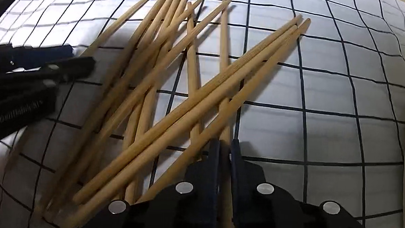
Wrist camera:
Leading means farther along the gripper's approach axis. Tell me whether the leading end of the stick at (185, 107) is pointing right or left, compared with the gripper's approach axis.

right

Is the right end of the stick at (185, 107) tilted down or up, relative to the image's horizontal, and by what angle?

up by 39 degrees

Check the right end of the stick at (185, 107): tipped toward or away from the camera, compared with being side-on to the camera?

away from the camera

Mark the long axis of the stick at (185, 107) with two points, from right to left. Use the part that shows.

(301, 16) and (74, 202)

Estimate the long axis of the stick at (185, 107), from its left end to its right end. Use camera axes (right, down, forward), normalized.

x=0.73, y=-0.62, z=0.27

